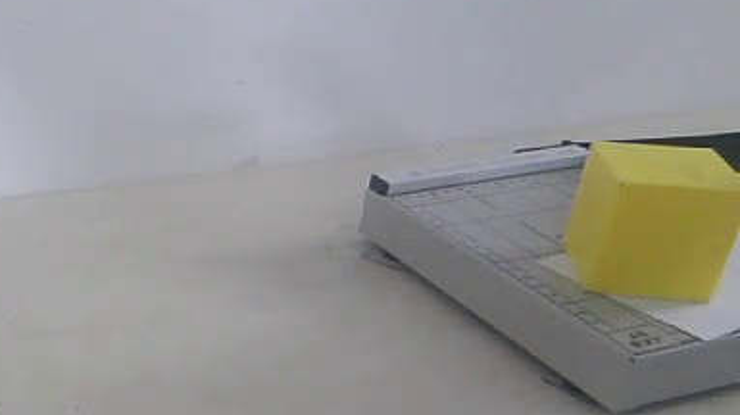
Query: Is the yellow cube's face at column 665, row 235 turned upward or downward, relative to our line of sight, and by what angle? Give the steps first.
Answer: Normal (right, down, forward): (0.03, 0.37, -0.93)
Result: Downward by 25 degrees.
